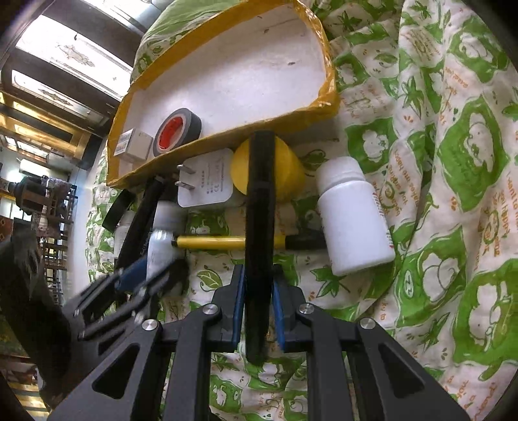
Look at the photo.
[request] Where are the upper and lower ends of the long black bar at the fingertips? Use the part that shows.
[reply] (262, 130) and (255, 365)
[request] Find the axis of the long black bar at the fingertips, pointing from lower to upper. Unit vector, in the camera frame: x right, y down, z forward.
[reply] [0.03, -1.00, 0.01]
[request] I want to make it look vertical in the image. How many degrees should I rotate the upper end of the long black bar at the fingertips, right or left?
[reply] Turn it 2 deg left.
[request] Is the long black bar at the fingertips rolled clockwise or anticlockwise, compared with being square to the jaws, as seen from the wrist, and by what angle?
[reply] 2 deg clockwise.
